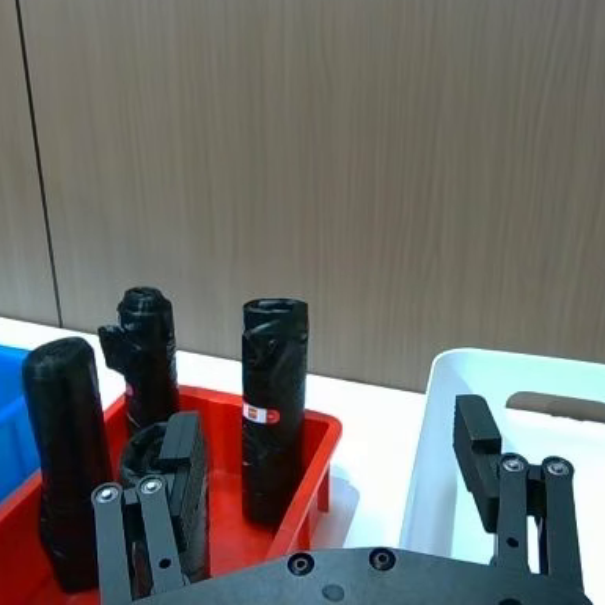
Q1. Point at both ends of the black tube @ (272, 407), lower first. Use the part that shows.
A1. (269, 525) and (274, 299)

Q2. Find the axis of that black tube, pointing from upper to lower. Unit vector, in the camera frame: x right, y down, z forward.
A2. [-0.03, 0.96, 0.29]

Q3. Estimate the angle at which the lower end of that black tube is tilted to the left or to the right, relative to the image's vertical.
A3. left by 1°

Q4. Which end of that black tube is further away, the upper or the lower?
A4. lower

